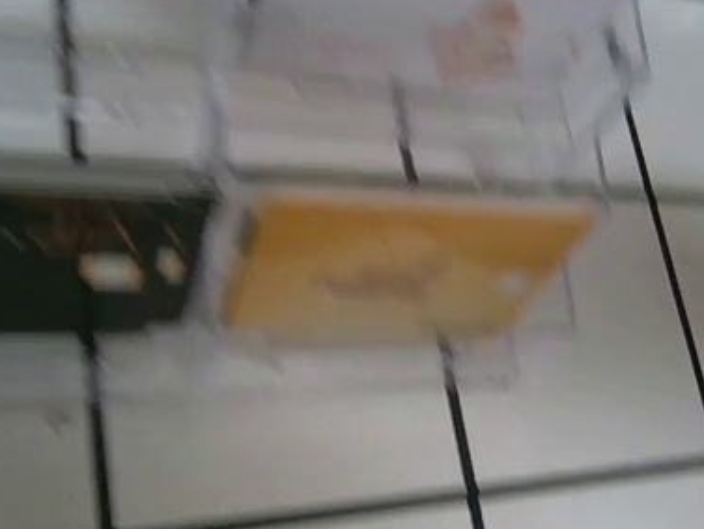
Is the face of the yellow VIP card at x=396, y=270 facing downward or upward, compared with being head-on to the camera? downward
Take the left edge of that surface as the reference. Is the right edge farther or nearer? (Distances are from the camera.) farther
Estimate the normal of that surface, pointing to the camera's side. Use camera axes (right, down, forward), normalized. (0.24, 0.76, -0.60)
